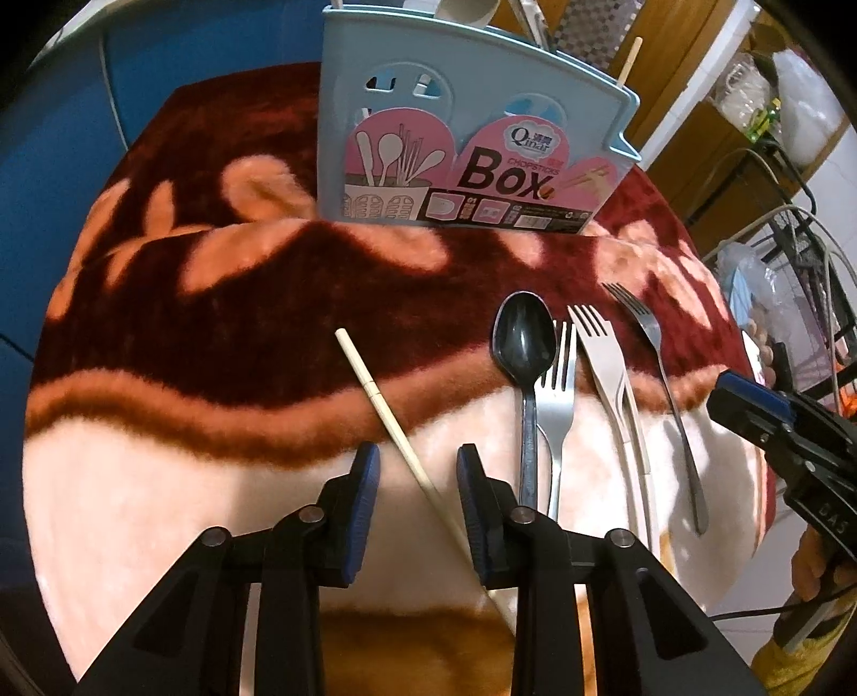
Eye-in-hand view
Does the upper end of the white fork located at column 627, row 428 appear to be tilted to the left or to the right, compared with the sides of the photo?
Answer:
to the left
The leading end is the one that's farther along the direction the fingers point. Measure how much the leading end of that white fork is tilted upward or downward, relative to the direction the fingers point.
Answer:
60 degrees upward
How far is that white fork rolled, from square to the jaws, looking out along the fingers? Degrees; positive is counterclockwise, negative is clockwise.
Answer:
17
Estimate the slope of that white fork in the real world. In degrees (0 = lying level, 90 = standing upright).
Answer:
4 degrees
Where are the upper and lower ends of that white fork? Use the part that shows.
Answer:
column 582, row 300 and column 651, row 560
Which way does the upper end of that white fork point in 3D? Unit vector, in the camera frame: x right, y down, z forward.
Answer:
x=-0.26, y=-0.92, z=0.29
